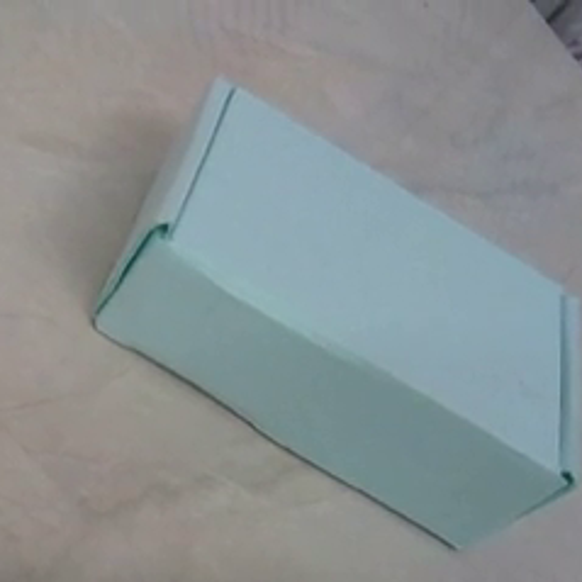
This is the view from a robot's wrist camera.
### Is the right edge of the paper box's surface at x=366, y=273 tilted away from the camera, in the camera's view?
Yes

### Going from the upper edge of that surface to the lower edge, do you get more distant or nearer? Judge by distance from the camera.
Nearer

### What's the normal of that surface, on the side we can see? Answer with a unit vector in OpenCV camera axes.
x=0.58, y=-0.64, z=-0.51

